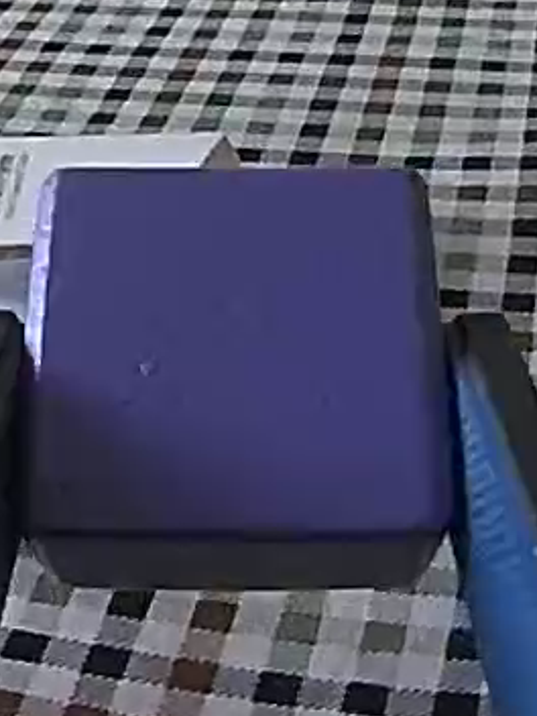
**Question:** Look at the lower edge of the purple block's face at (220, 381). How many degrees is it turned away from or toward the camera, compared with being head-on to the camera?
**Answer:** 20° toward the camera.

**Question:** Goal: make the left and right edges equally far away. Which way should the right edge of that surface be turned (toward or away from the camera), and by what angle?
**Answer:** Turn it 3° away from the camera.

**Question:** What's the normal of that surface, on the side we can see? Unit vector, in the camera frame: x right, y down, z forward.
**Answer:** [-0.01, -0.36, -0.93]

